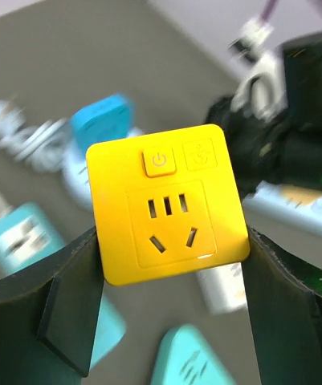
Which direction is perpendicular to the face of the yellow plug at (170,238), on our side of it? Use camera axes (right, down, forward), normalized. x=0.02, y=-0.20, z=-0.98
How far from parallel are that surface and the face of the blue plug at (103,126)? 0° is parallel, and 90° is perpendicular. 76 deg
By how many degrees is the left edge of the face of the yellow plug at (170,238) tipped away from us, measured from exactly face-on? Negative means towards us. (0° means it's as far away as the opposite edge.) -3
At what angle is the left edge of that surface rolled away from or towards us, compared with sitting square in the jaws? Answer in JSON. {"direction": "towards", "degrees": 5}
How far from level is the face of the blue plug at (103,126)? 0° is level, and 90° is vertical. 79 deg
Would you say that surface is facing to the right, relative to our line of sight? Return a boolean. true
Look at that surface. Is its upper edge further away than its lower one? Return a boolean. false
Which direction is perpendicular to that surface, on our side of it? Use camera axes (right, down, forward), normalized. x=0.66, y=0.65, z=-0.36
